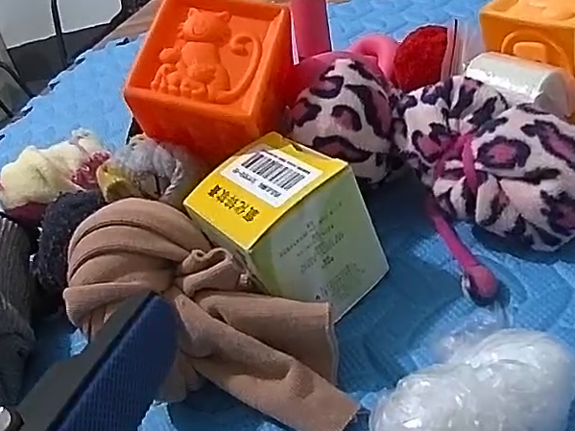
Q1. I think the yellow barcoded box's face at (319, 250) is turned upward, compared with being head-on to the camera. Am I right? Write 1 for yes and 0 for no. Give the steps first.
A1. Normal (right, down, forward): (0.57, 0.29, -0.77)
Result: 0

